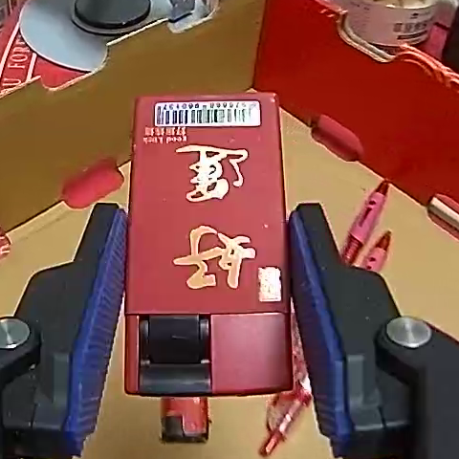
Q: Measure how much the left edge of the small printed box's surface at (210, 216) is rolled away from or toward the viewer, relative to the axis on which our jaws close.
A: 1 degree away from the viewer
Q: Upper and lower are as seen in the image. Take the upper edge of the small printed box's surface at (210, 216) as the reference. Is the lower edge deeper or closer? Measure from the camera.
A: closer
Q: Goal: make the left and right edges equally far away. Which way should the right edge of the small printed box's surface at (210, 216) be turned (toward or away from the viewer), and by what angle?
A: 0 degrees
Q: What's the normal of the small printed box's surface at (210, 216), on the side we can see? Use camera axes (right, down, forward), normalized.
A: x=0.03, y=-0.30, z=-0.95
